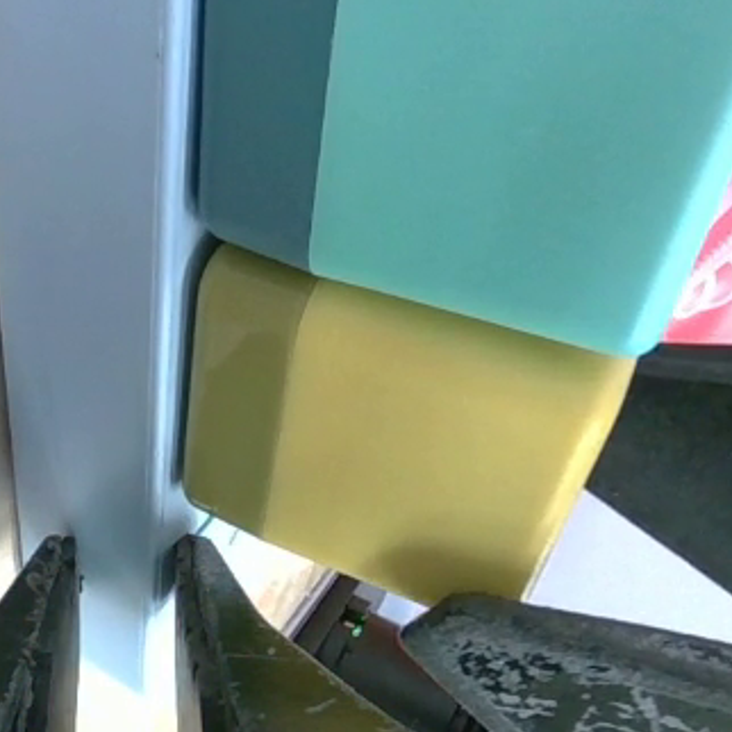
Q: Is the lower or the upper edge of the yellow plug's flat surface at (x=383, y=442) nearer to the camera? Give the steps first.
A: Normal (right, down, forward): x=-0.30, y=0.53, z=-0.79
Result: Upper
